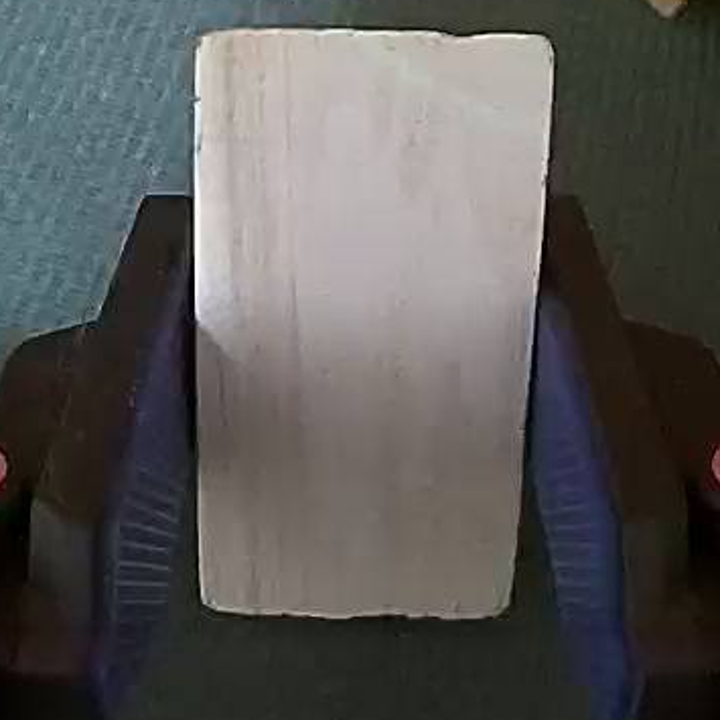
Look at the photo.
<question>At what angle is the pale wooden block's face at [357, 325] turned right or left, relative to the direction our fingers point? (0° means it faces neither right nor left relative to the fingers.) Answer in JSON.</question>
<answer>{"direction": "left", "degrees": 1}</answer>
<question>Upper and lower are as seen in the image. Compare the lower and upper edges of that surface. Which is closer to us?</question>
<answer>Upper</answer>
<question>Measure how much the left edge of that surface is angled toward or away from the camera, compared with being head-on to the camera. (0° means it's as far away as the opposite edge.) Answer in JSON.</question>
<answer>{"direction": "away", "degrees": 1}</answer>
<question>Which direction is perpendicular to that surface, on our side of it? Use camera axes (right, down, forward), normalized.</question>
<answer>x=-0.01, y=0.41, z=-0.91</answer>
